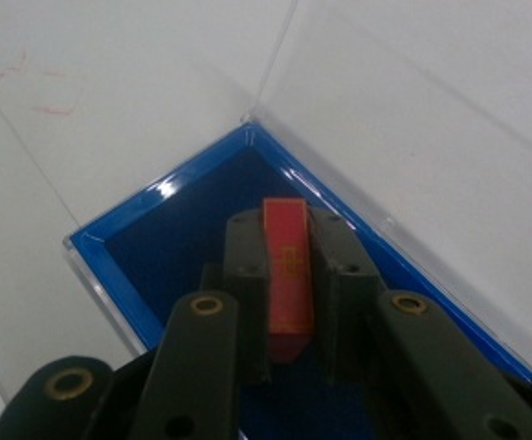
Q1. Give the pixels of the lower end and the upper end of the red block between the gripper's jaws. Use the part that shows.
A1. [292, 362] and [287, 198]

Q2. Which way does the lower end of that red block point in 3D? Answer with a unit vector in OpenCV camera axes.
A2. x=-0.01, y=0.85, z=-0.53

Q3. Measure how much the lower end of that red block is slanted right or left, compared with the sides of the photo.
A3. right by 2°

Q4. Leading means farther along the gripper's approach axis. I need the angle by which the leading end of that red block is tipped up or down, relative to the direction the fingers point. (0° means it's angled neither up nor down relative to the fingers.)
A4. up by 41°

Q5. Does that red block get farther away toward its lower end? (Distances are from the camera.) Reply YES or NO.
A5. NO

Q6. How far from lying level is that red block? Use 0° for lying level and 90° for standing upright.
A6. 4°

